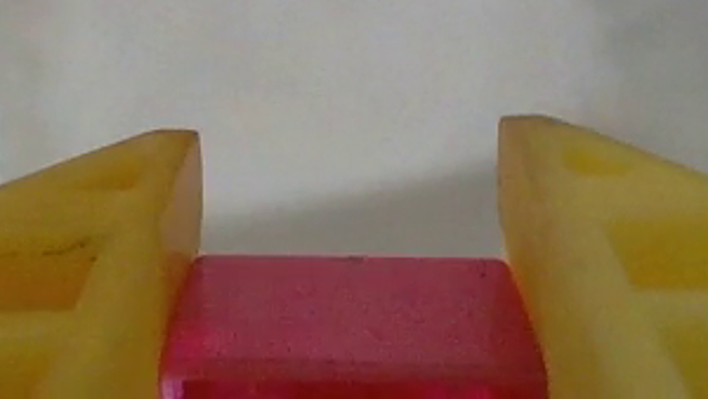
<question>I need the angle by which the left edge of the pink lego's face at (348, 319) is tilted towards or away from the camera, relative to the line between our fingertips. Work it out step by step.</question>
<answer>Normal (right, down, forward): [0.03, -0.81, -0.58]
Line between the fingertips: [1.00, -0.01, 0.00]
Result: towards the camera by 3 degrees</answer>
